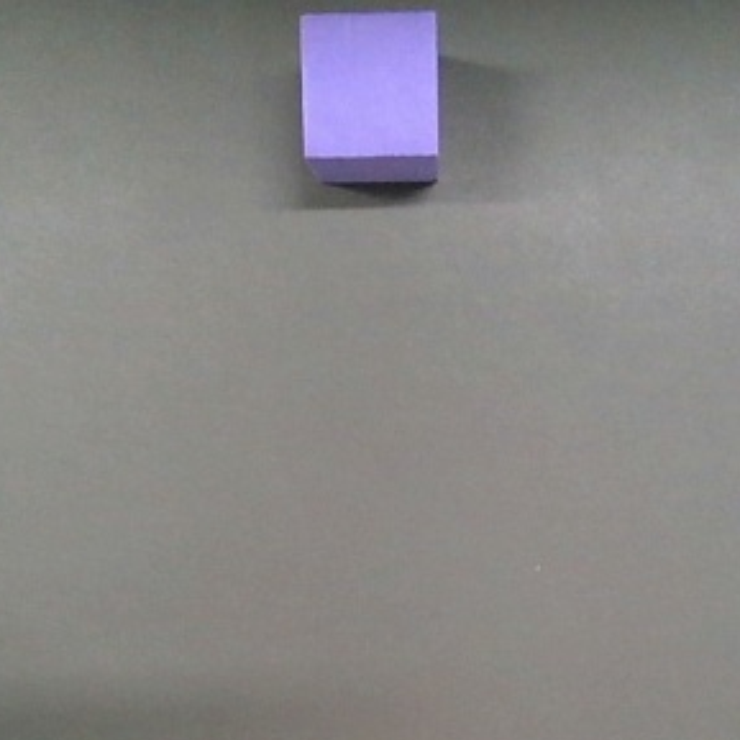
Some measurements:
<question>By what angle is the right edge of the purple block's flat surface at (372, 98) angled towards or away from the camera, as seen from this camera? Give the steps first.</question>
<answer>Normal (right, down, forward): x=-0.01, y=0.04, z=-1.00
Result: 0°</answer>
